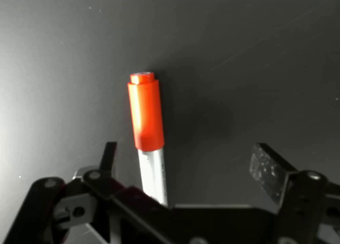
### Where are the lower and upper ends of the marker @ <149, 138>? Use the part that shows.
<156, 206> and <142, 72>

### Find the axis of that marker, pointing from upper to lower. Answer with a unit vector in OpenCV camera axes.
x=0.06, y=0.93, z=0.36

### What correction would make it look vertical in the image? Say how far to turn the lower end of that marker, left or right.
turn it left by 6 degrees

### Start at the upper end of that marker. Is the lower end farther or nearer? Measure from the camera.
farther

